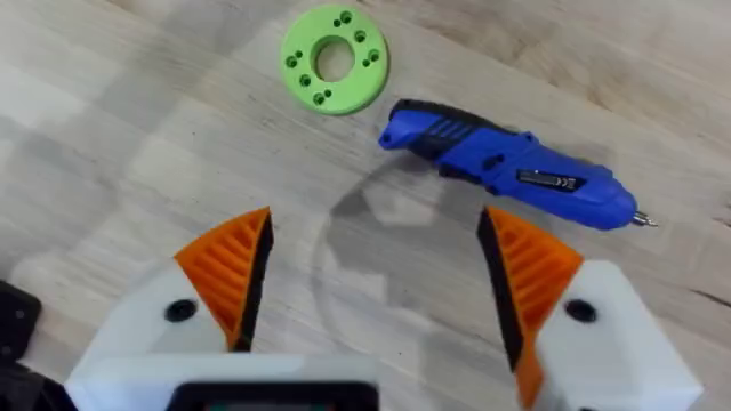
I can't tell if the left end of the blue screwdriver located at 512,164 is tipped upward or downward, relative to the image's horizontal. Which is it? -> Up.
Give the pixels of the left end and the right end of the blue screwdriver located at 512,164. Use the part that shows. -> 390,111 and 655,227
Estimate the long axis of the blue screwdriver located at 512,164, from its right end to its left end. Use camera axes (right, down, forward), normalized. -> x=-0.90, y=-0.42, z=0.11
